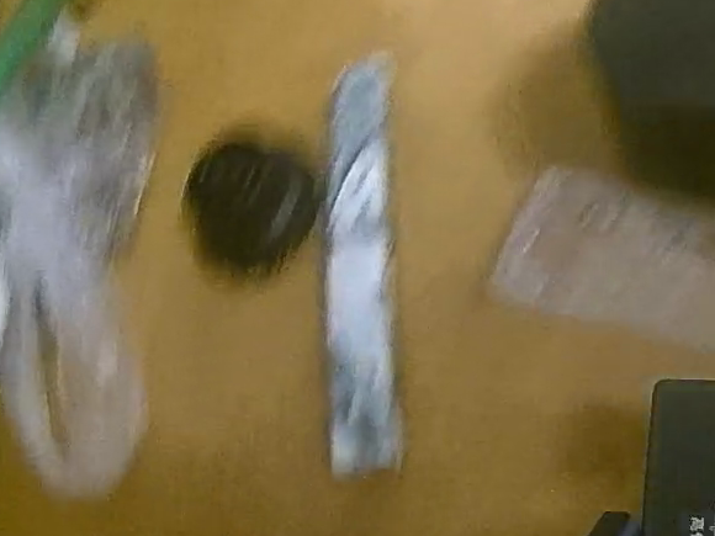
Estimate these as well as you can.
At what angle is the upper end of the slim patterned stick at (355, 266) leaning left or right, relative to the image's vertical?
Left by 1 degree
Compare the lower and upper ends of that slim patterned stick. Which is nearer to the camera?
Lower
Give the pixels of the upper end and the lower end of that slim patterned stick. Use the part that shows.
(359, 57) and (365, 474)
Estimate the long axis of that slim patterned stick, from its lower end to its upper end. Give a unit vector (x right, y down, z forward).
x=-0.02, y=-0.85, z=0.53
